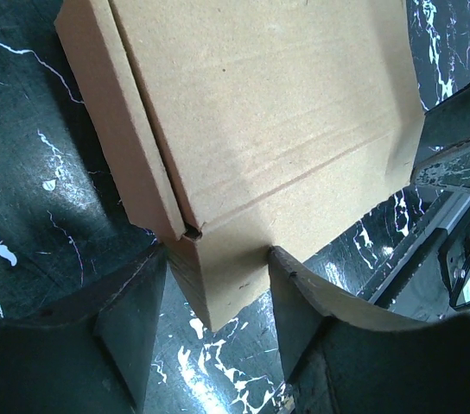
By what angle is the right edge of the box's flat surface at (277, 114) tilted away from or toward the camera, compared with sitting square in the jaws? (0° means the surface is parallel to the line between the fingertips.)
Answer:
34 degrees away from the camera
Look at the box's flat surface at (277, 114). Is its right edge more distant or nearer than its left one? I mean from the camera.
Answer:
more distant
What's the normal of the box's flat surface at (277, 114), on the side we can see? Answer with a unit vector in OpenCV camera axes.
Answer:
x=0.59, y=0.03, z=-0.80
